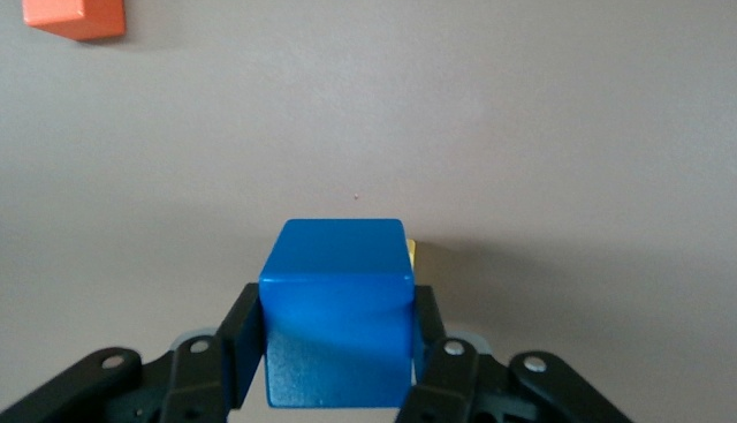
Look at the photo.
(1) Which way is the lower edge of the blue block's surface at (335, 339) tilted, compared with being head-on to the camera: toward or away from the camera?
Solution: Away
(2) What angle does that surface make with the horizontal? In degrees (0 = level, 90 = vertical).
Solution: 11 degrees
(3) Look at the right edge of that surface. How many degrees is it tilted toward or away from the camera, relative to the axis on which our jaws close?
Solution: 1 degree away
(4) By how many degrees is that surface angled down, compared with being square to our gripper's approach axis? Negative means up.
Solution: 1
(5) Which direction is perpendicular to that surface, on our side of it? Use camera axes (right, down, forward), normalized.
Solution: (0.01, 0.27, -0.96)
